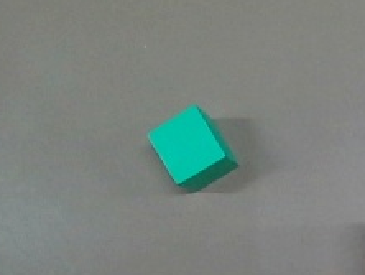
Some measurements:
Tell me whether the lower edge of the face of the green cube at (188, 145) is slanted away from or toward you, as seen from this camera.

Toward

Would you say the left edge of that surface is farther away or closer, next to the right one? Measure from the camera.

Farther away

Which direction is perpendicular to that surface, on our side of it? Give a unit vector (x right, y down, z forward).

(-0.32, -0.16, -0.93)

